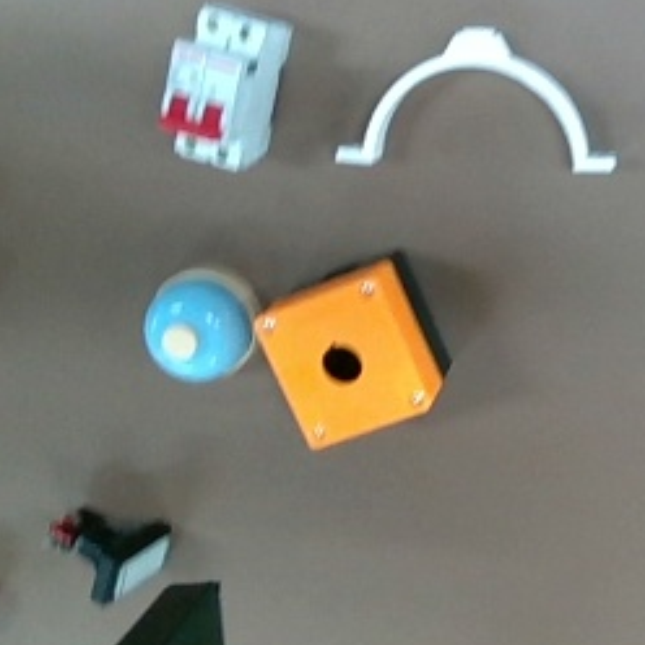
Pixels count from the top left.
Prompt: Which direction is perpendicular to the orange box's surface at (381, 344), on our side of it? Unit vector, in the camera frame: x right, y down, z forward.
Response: (-0.32, 0.29, -0.90)

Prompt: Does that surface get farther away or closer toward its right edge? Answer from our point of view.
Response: Closer.

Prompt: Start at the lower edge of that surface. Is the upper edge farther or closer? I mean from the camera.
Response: Closer.

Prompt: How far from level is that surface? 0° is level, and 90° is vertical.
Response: 1 deg.

